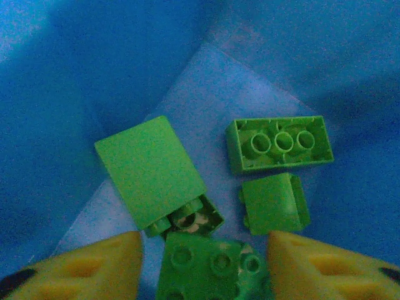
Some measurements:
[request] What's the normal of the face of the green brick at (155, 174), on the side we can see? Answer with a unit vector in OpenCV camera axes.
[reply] (0.24, -0.27, -0.93)
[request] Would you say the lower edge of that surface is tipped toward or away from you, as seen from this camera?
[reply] toward
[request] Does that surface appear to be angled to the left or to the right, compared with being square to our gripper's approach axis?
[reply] right
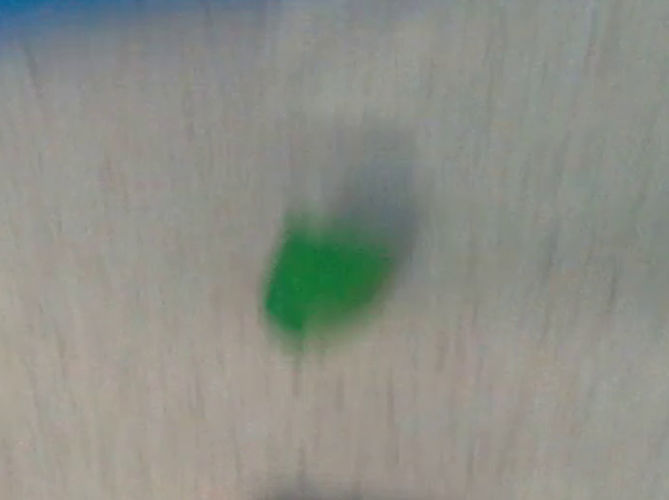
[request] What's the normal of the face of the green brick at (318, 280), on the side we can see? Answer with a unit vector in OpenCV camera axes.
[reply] (-0.15, -0.29, -0.95)
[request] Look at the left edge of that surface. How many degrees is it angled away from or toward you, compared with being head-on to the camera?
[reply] away by 10 degrees
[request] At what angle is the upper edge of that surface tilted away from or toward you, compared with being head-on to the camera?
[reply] away by 15 degrees
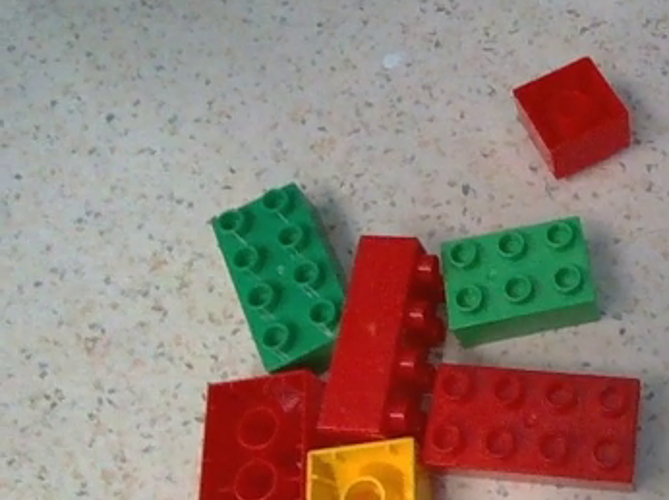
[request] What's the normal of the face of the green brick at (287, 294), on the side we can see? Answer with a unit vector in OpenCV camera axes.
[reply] (-0.34, -0.45, -0.82)
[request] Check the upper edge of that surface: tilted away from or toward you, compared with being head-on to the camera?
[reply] away
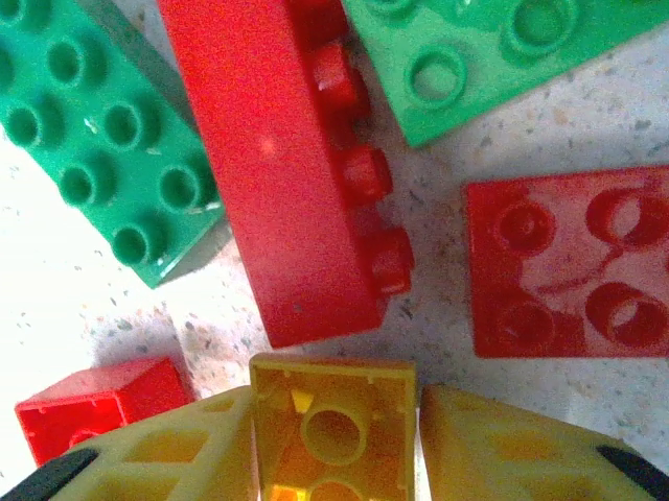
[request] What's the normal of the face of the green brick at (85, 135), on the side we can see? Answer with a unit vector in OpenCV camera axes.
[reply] (-0.22, 0.17, -0.96)
